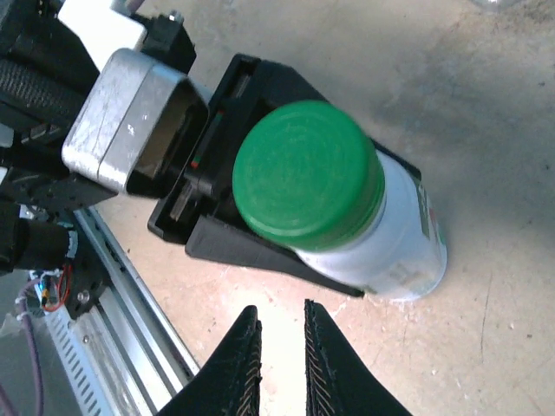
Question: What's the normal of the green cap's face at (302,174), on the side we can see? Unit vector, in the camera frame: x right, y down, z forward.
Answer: (-0.33, -0.15, -0.93)

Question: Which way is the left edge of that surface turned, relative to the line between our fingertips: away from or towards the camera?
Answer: Away.

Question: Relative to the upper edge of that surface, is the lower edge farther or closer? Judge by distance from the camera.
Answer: Closer.

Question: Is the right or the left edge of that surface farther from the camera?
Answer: Left.

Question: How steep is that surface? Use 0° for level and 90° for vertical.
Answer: 10°.

